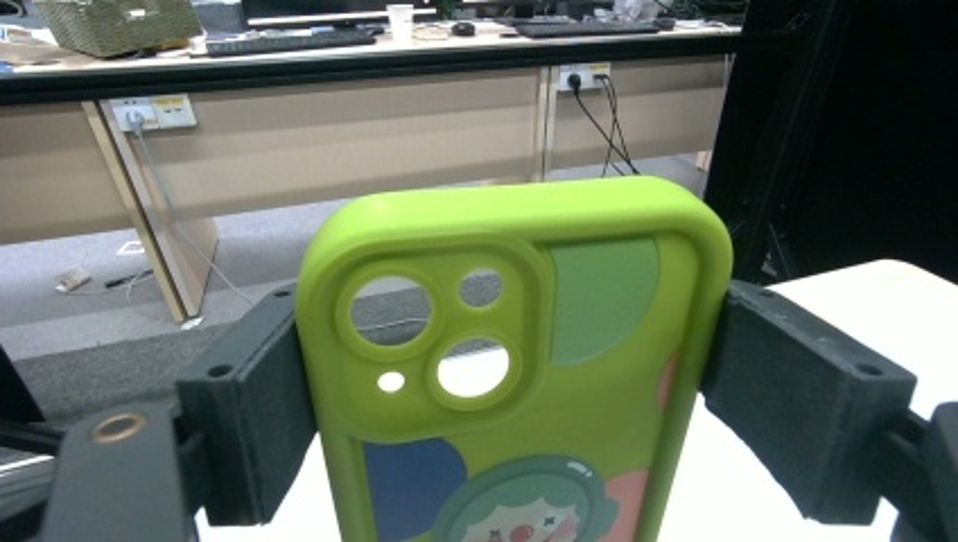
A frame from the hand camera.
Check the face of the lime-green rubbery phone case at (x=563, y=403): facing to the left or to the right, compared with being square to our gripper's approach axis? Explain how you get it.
Normal (right, down, forward): x=0.17, y=0.39, z=-0.90
Fingers: x=0.00, y=-0.30, z=0.95
Result: to the right
